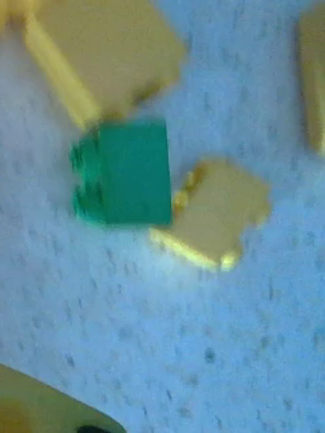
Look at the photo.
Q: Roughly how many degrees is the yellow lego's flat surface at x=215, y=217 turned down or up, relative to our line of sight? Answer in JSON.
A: {"direction": "down", "degrees": 1}
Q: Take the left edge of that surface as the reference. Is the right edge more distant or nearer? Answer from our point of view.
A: more distant
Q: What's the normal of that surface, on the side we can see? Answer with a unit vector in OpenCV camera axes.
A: (0.31, 0.01, -0.95)
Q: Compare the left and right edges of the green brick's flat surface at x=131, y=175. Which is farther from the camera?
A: right
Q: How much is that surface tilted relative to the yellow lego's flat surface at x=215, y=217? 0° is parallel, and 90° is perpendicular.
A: 1°
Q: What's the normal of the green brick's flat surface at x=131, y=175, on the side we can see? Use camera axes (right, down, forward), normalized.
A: (0.30, 0.02, -0.95)
